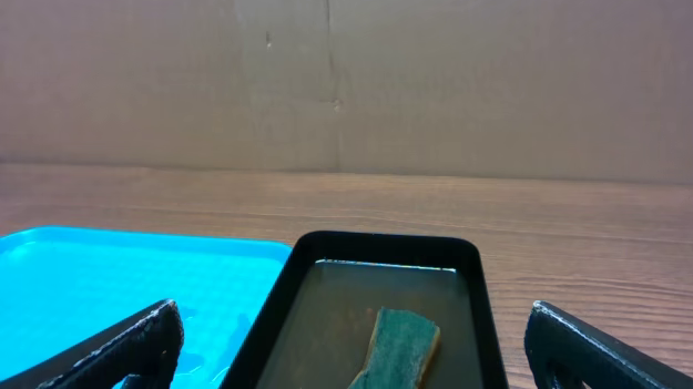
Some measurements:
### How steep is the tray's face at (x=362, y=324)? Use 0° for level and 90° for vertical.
1°

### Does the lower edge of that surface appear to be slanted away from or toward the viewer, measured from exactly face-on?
Toward the viewer

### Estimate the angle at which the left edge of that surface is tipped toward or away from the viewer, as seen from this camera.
2° away from the viewer

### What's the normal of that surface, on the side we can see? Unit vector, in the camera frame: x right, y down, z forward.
x=-0.05, y=-0.89, z=-0.46

